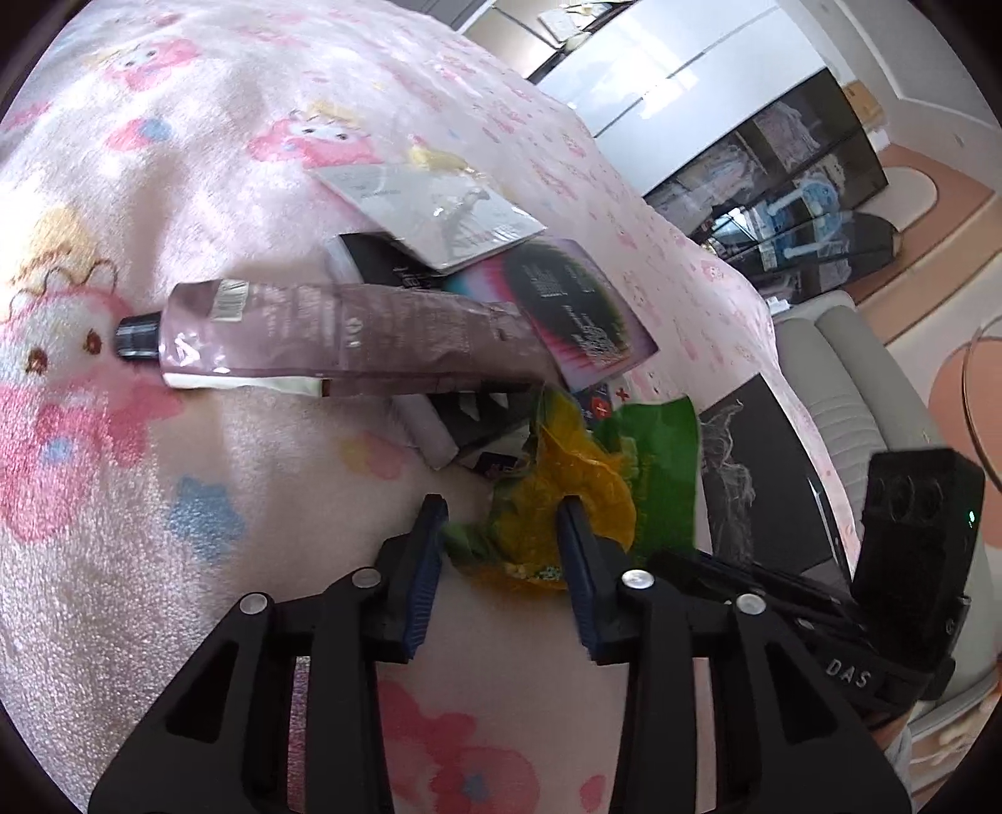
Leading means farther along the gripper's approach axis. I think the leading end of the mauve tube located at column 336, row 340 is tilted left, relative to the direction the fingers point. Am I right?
no

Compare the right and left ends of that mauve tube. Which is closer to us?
left

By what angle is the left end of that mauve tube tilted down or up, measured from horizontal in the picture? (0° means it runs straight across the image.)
3 degrees up

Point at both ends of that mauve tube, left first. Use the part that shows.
column 116, row 336 and column 562, row 358

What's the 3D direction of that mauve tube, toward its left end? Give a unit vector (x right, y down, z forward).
(-0.85, -0.01, -0.52)

